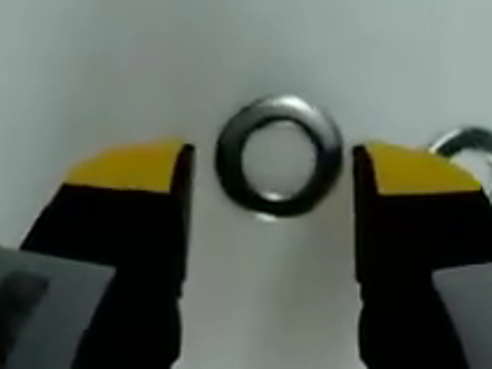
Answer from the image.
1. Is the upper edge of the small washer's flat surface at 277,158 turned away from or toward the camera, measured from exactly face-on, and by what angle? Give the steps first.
Normal (right, down, forward): (0.00, 0.18, -0.98)
Result: 8 degrees toward
